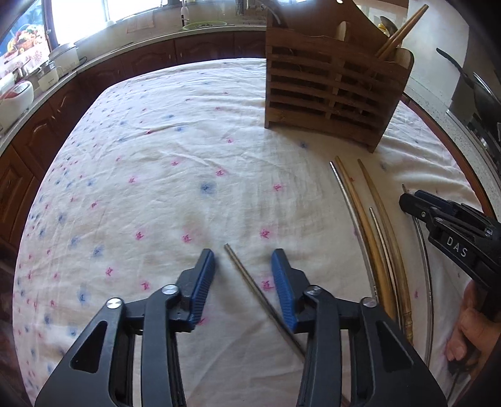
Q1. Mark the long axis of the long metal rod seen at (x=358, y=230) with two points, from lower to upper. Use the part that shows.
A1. (x=375, y=302) and (x=330, y=161)

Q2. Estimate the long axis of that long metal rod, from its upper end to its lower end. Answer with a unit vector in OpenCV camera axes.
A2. (0.08, 0.83, -0.55)

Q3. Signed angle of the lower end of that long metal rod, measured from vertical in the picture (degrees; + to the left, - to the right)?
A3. -18

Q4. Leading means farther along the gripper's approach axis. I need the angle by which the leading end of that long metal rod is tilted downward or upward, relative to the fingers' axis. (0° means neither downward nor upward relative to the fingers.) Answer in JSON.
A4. {"direction": "up", "degrees": 42}

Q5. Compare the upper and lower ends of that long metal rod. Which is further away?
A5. the upper end

